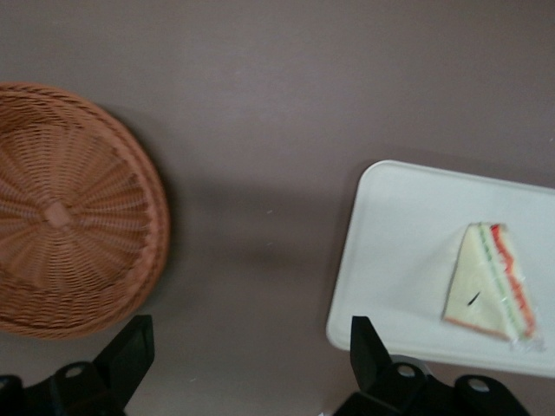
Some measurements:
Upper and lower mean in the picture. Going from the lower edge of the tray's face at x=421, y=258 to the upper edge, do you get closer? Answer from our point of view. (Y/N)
Y

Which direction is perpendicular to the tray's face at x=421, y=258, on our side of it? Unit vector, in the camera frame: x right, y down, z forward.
[0.03, 0.21, -0.98]

